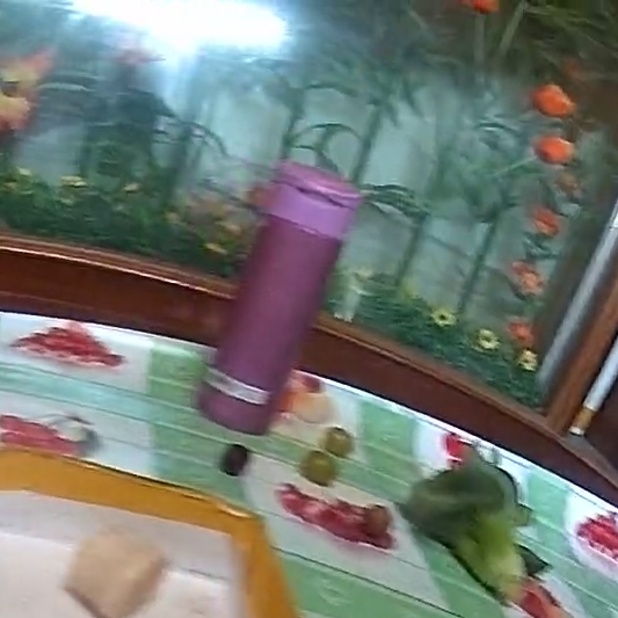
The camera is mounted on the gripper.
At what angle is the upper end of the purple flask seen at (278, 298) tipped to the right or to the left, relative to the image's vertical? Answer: 22° right.
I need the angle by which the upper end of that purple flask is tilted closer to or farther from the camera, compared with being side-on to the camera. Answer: 9° closer.
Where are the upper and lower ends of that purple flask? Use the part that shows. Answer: (327, 173) and (227, 426)
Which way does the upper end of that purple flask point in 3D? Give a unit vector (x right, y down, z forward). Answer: x=0.39, y=-0.91, z=-0.14
